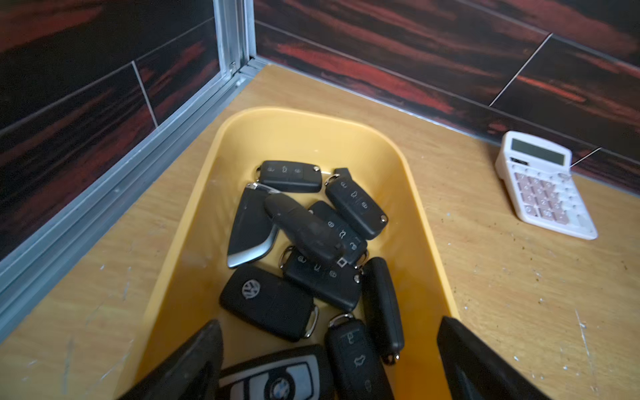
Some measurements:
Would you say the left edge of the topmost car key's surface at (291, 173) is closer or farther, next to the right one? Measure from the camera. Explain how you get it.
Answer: Normal (right, down, forward): [0.24, -0.62, -0.75]
Result: closer
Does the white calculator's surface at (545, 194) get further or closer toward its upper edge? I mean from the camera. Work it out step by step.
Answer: Normal (right, down, forward): [0.17, -0.49, -0.85]
Result: further
